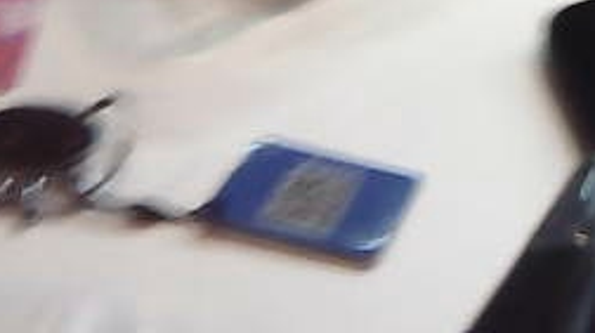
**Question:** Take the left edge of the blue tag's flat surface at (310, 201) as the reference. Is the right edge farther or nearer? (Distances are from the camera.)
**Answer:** Nearer

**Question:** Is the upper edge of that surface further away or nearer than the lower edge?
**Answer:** Further away

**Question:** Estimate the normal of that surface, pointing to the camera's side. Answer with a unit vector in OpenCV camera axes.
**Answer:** (-0.12, -0.69, -0.71)

